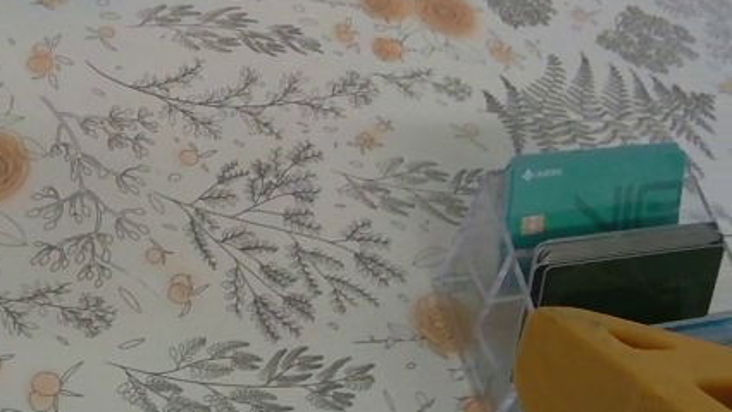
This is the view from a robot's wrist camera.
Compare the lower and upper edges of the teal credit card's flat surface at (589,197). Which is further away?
Lower

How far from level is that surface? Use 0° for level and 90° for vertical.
43 degrees

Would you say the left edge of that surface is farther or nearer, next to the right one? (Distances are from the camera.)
Nearer

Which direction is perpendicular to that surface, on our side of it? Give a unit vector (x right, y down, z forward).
(0.46, 0.26, -0.85)

